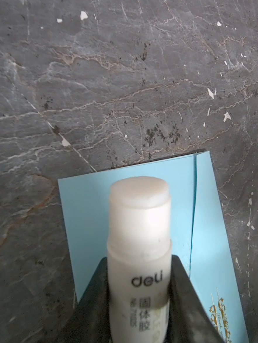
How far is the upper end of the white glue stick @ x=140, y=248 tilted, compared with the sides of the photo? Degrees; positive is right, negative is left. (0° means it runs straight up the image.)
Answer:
-1
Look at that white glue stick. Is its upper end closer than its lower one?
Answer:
Yes
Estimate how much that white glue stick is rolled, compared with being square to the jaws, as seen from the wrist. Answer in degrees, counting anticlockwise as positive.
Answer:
1
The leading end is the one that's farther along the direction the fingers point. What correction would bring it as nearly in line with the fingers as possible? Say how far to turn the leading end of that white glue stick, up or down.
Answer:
Turn it down by 70°
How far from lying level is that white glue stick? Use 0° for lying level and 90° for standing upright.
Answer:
16°
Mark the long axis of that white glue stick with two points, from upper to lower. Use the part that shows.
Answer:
x=139, y=176 and x=142, y=342
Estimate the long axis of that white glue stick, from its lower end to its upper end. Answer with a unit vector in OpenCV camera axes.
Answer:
x=-0.03, y=-0.98, z=-0.18
